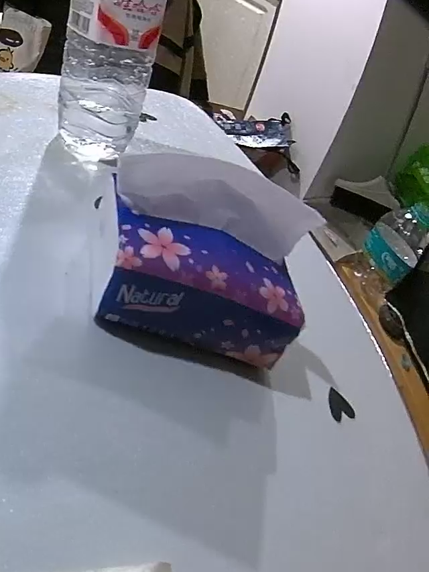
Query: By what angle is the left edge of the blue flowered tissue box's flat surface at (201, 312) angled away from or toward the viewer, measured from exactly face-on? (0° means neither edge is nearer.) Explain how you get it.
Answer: Normal (right, down, forward): x=0.11, y=0.66, z=-0.74
Result: toward by 7 degrees
